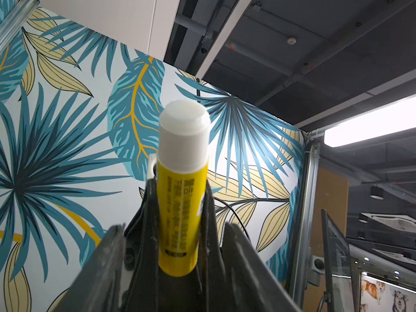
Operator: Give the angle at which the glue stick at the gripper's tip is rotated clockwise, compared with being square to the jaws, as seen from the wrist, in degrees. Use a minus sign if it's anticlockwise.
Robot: 0
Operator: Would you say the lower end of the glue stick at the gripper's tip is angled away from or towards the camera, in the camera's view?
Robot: Away from the camera.
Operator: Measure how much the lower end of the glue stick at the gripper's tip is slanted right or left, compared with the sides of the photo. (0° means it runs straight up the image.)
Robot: Left by 1 degree.
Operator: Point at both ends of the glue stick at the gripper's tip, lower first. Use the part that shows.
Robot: (179, 277) and (183, 99)
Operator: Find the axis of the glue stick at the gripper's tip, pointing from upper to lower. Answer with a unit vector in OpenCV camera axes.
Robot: x=-0.08, y=0.81, z=0.59
